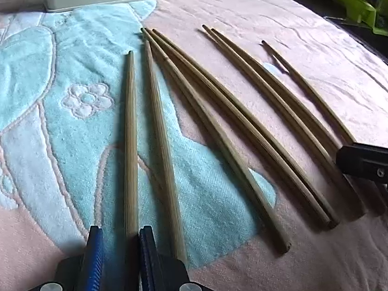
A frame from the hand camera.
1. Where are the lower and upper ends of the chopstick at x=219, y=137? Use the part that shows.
x=286, y=252 and x=140, y=30
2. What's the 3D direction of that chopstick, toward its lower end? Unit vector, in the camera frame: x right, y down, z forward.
[0.41, 0.71, -0.57]
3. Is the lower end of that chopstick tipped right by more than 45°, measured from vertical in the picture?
No.
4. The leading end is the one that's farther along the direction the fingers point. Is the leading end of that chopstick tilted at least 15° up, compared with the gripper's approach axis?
Yes.
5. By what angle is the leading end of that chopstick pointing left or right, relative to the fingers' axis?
18° left.
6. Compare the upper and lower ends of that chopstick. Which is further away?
The upper end.
